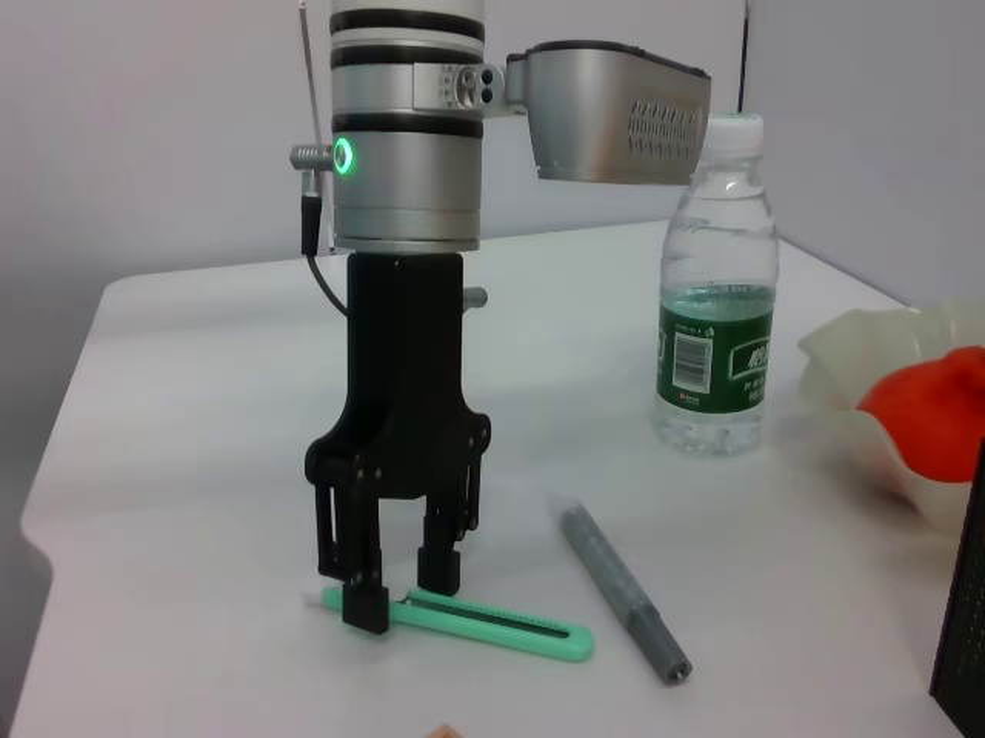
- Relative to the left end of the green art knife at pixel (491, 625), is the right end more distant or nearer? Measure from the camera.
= nearer
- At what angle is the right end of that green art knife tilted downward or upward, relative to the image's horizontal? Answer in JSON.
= {"direction": "down", "degrees": 13}
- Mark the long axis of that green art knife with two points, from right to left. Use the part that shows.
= (593, 648) and (389, 603)
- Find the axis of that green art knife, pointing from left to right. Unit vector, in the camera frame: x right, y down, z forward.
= x=0.95, y=0.13, z=-0.29
